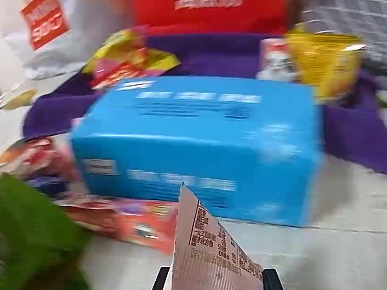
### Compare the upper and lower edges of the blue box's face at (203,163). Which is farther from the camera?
Lower

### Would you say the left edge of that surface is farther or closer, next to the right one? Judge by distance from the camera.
Farther

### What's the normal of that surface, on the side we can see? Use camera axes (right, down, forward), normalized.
(-0.29, 0.53, -0.80)

